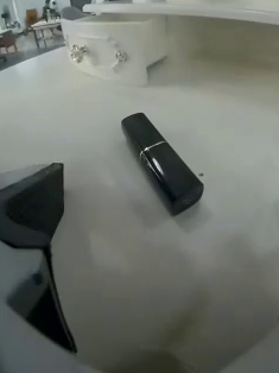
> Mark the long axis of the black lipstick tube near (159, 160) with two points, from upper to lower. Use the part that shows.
(127, 116) and (195, 203)
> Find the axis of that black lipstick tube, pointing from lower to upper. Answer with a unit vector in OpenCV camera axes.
[-0.48, -0.77, 0.42]
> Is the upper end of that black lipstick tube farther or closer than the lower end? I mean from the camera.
Farther
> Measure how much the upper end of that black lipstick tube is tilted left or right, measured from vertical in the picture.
38 degrees left
